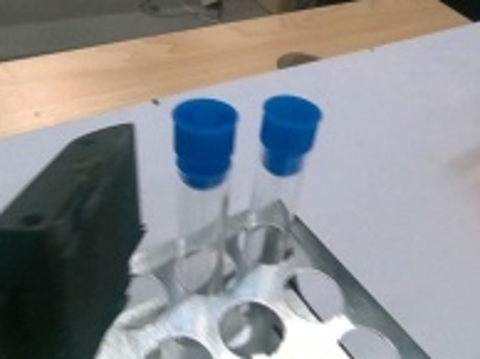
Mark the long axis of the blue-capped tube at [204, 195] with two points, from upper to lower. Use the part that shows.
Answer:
[206, 100] and [201, 293]
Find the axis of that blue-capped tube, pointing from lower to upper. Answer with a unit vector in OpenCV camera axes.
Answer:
[0.06, -0.70, -0.72]
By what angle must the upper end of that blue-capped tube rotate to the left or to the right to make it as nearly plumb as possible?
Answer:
turn it 5° right
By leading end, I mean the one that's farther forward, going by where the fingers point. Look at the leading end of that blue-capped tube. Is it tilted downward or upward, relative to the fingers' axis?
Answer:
down
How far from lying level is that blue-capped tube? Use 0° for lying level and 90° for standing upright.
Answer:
84°
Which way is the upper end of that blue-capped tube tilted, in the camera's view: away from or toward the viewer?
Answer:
toward
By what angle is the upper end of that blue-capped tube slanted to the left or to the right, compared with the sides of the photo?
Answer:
2° right
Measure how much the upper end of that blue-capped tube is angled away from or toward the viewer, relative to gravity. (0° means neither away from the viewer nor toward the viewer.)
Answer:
2° toward
